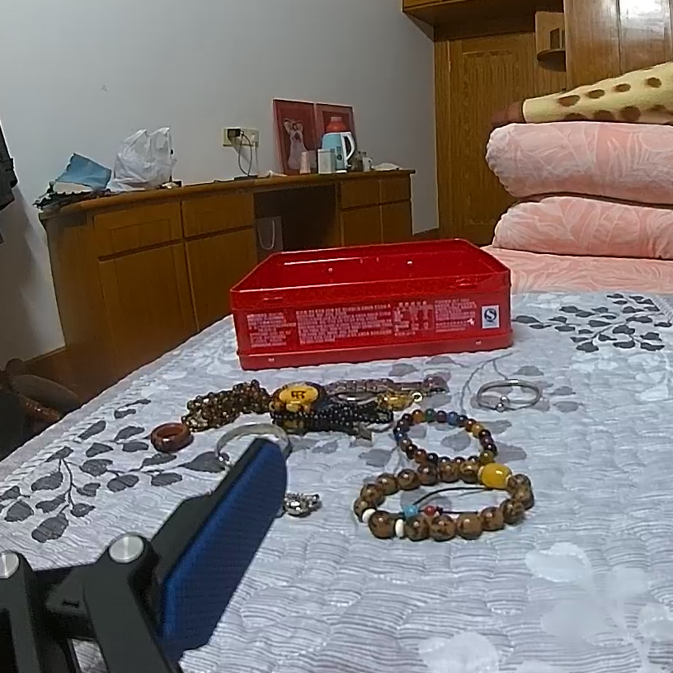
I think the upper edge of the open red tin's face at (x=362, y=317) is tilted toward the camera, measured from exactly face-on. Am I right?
yes
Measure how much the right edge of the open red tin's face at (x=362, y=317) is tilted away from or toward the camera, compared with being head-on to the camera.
0°
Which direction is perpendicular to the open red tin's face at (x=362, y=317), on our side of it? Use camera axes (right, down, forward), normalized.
(-0.06, 0.29, -0.96)
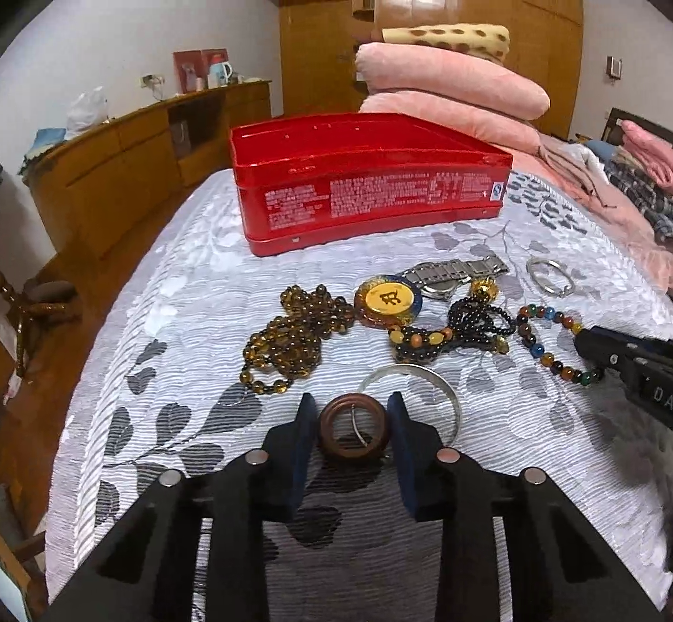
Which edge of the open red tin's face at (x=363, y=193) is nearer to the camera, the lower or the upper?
upper
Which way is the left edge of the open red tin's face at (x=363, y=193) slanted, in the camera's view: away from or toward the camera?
toward
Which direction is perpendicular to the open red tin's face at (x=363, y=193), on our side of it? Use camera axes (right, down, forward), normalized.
(0.33, 0.66, -0.68)
